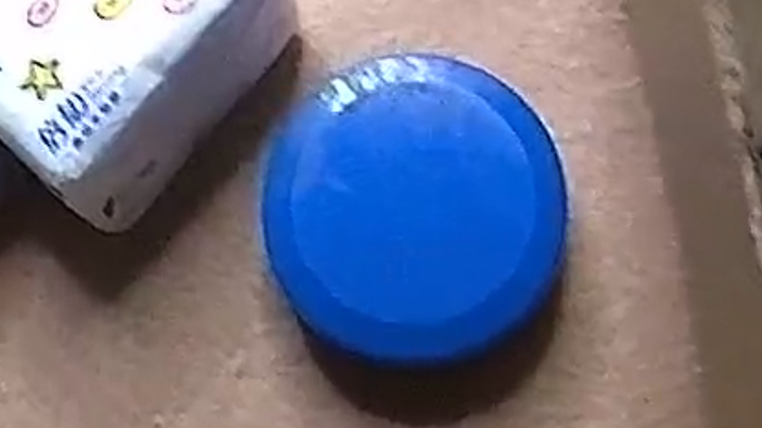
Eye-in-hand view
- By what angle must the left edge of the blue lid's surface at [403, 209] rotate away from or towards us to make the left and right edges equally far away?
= turn it 5° towards us
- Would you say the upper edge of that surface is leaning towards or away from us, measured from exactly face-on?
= away from us
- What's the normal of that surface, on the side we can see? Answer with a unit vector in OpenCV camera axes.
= x=-0.11, y=-0.27, z=-0.96
